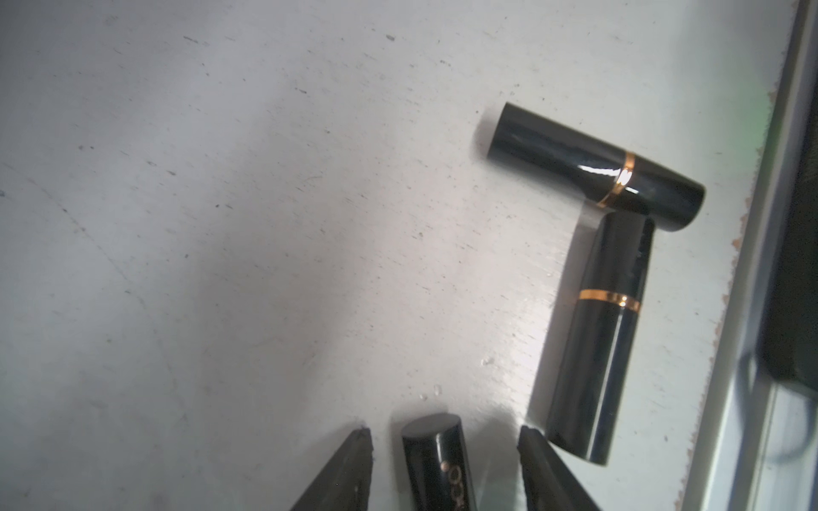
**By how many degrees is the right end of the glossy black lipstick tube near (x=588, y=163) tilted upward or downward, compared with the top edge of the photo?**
25° downward

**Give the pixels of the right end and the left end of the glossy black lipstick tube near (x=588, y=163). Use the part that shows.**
(x=696, y=214) and (x=498, y=122)

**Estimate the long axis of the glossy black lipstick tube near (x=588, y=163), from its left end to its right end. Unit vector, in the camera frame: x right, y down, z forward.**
(0.90, 0.41, -0.14)

